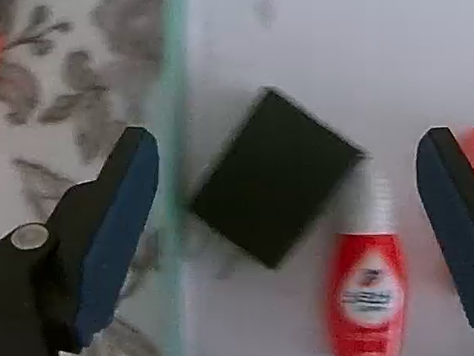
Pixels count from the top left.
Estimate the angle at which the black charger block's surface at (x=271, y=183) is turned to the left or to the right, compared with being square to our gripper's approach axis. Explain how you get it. Normal (right, down, forward): [-0.07, 0.04, -1.00]
Fingers: [0.07, -0.57, 0.82]
Result: 0 deg
